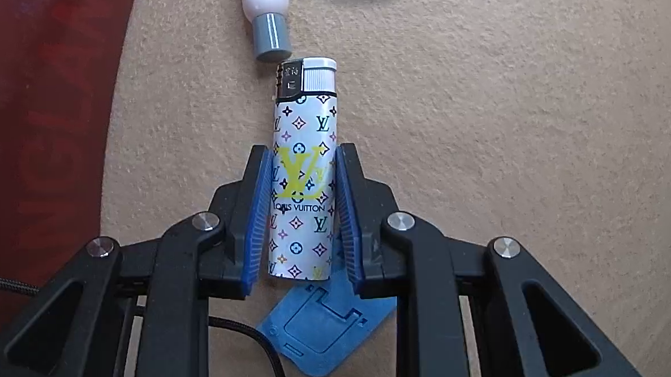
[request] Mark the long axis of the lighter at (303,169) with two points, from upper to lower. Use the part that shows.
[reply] (306,57) and (300,279)
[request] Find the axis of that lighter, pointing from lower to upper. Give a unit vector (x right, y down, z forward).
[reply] x=0.02, y=-1.00, z=-0.06
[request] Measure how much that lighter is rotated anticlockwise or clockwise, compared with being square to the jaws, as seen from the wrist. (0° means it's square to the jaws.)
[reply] clockwise by 2 degrees
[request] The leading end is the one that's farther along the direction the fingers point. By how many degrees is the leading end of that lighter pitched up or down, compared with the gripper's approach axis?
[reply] up by 59 degrees
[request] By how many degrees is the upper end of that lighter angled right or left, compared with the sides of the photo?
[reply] right by 1 degree
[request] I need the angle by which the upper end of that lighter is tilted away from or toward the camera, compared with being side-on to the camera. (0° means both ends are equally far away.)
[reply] 0 degrees
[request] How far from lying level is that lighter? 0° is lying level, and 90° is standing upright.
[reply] 1 degree
